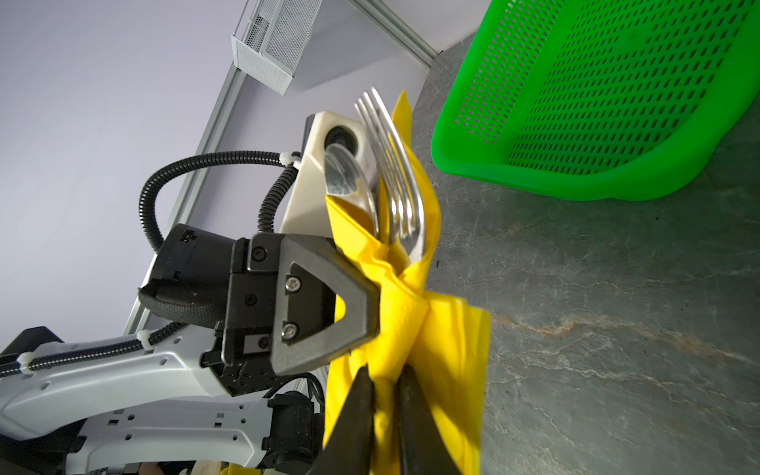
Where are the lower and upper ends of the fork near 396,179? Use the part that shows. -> 418,263 and 373,87
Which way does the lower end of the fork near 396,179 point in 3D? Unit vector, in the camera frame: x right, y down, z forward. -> x=0.26, y=0.97, z=0.01
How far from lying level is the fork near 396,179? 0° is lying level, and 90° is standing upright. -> 32 degrees.
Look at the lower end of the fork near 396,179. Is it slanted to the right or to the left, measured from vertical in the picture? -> Right.
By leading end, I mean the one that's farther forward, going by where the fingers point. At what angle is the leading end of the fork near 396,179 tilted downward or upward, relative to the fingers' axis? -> 62 degrees up.
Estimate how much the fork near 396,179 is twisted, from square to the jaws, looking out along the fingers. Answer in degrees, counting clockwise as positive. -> -17
